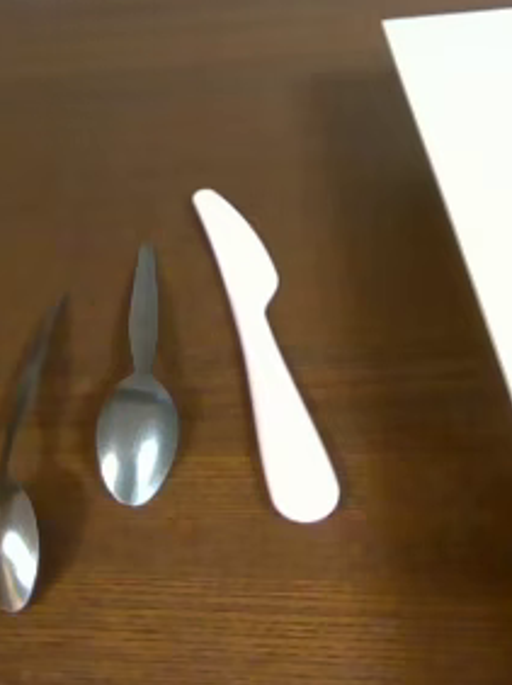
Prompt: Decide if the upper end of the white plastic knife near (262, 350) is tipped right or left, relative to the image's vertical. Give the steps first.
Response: Ends: upper (219, 185); lower (307, 523)
Result: Left

